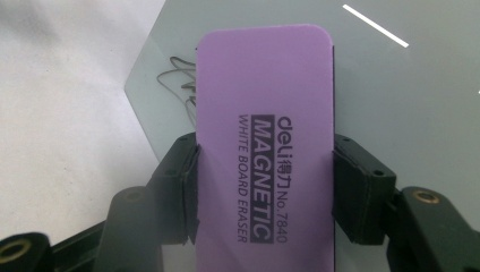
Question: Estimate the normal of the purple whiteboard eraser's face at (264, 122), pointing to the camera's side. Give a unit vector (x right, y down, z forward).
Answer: [-0.13, 0.07, -0.99]

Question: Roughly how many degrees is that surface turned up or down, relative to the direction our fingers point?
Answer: up by 14°

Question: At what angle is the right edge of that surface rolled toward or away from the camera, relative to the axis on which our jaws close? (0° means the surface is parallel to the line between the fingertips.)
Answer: toward by 8°

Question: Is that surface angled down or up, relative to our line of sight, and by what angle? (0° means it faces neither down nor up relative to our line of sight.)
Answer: down by 1°

